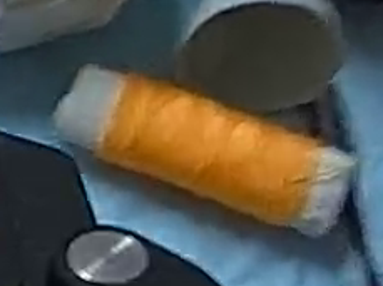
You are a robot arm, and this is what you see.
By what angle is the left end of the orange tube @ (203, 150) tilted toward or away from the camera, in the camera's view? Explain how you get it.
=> Ends: left (61, 95); right (344, 202)
Axis, right to left (right, down, forward): x=-0.92, y=-0.37, z=-0.11
Result: Toward by 7°.
